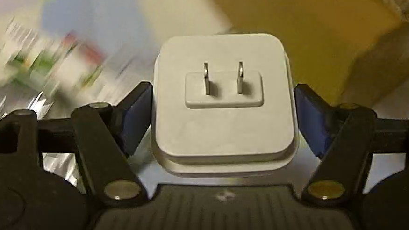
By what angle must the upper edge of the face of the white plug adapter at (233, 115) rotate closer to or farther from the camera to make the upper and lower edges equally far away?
turn it 20 degrees closer to the camera

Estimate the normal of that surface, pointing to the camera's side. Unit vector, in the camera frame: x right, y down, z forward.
(-0.04, -0.33, -0.94)

